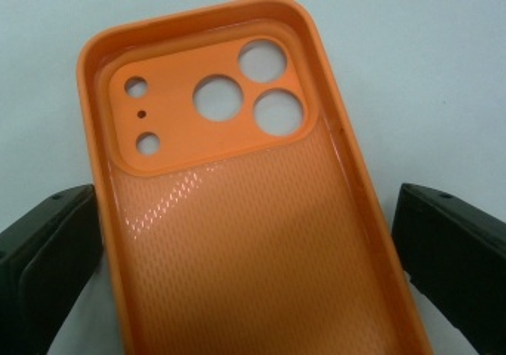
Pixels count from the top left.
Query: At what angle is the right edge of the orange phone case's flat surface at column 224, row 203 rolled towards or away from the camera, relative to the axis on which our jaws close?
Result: away by 1 degree
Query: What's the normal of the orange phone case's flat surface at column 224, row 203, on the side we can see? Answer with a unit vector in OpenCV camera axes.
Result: x=0.13, y=-0.19, z=-0.97
